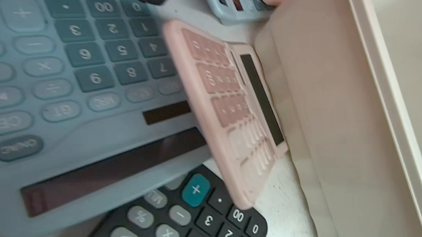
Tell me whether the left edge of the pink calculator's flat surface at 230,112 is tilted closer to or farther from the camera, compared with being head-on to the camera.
Closer to the camera
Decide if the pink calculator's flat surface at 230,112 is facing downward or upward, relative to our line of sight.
Upward
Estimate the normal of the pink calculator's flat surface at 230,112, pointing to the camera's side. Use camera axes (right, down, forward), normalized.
[0.82, -0.37, -0.43]
